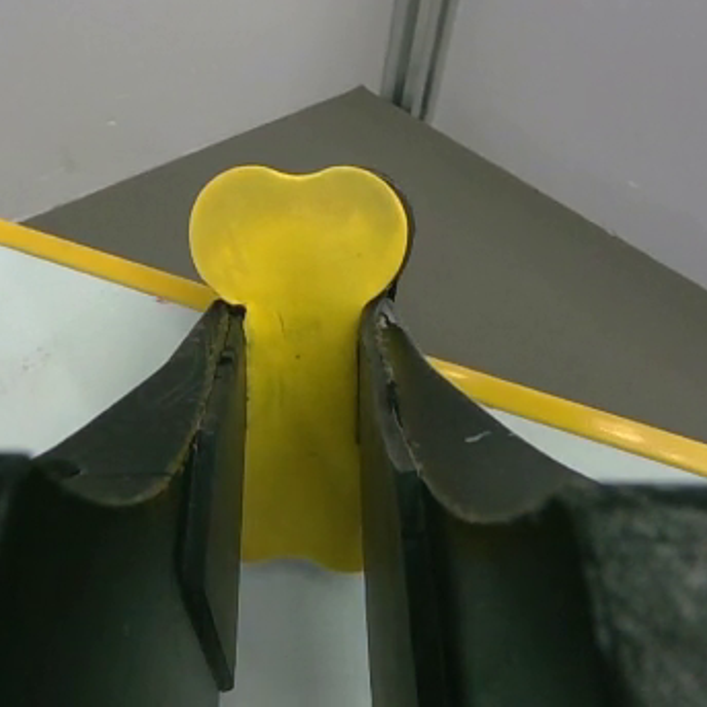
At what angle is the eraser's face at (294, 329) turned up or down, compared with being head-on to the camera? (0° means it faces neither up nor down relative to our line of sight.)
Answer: 14° down
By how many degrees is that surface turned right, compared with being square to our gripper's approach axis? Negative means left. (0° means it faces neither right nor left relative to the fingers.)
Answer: -7
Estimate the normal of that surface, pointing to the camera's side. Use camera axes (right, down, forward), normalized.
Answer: x=-0.04, y=0.27, z=-0.96
